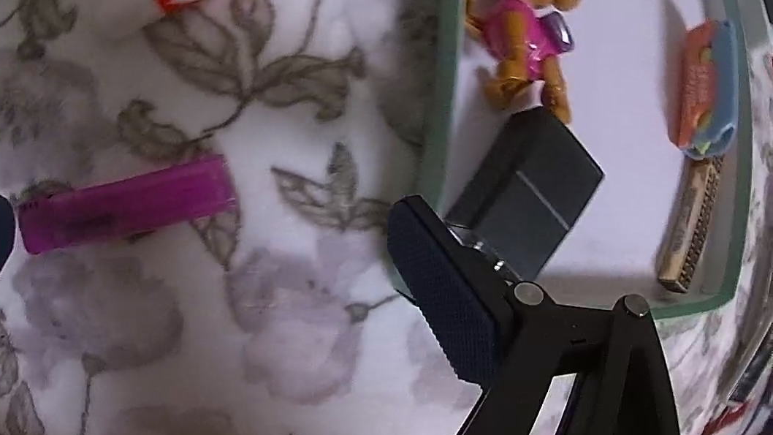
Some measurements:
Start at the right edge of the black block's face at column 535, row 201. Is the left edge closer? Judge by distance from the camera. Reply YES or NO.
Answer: YES
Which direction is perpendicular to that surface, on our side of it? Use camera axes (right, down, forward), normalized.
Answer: [0.22, 0.10, -0.97]
